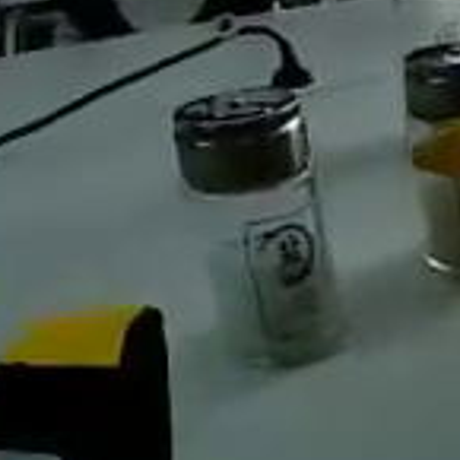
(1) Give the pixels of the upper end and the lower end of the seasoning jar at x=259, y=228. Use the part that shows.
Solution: x=237, y=90 and x=290, y=365
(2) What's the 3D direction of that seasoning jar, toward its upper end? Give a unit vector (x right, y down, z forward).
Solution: (-0.17, -0.92, -0.36)
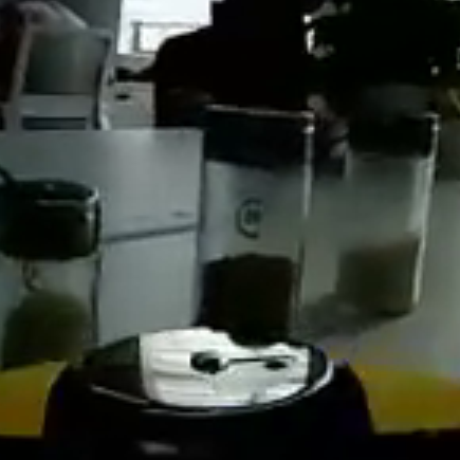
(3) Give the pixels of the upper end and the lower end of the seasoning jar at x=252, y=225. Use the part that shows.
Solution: x=258, y=110 and x=245, y=341
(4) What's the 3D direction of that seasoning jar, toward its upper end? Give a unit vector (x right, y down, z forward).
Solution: (0.05, -0.97, -0.23)
